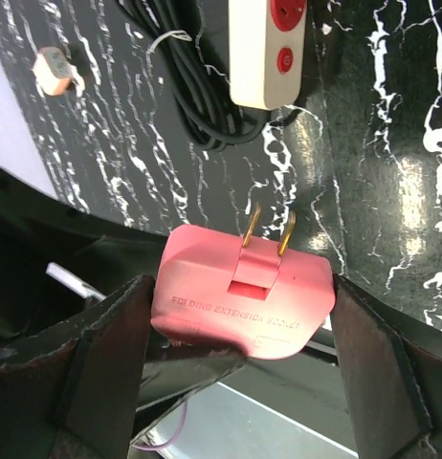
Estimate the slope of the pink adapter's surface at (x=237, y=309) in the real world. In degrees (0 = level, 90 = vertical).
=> 40 degrees
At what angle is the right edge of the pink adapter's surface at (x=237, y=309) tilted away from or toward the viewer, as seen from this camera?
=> toward by 2 degrees
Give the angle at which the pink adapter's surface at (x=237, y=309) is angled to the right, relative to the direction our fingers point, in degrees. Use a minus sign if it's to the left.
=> -1
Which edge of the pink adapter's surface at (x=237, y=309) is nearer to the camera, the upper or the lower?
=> upper
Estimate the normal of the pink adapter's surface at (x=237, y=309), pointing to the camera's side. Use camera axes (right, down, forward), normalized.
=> [-0.06, 0.61, -0.79]
